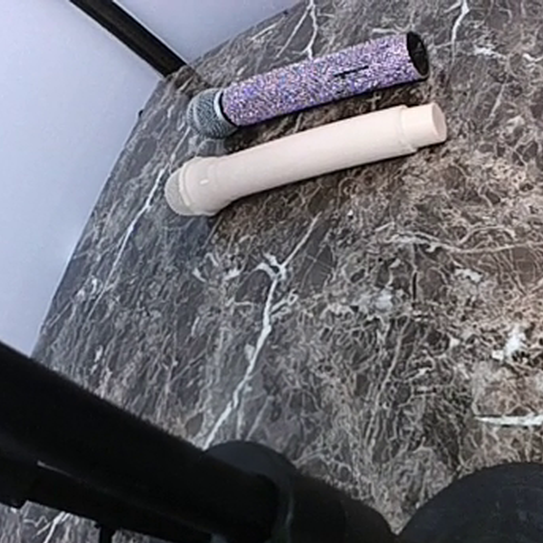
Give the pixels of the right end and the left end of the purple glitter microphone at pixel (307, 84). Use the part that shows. (427, 52) and (191, 124)
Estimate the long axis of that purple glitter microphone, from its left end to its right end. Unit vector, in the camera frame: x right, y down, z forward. x=0.73, y=-0.03, z=-0.68
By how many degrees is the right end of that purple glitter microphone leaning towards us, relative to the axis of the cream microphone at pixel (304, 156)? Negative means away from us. 7
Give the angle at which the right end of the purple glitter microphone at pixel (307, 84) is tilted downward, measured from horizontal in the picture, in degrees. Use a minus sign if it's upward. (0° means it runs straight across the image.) -17
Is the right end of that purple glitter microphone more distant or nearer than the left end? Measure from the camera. nearer
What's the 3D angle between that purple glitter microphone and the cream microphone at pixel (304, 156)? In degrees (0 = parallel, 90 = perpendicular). 7°
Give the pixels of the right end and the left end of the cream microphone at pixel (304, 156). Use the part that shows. (445, 122) and (166, 199)
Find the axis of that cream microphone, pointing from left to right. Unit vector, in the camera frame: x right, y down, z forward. x=0.78, y=-0.12, z=-0.61
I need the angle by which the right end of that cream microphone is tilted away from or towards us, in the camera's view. towards by 34°
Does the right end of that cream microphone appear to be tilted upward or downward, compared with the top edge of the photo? up
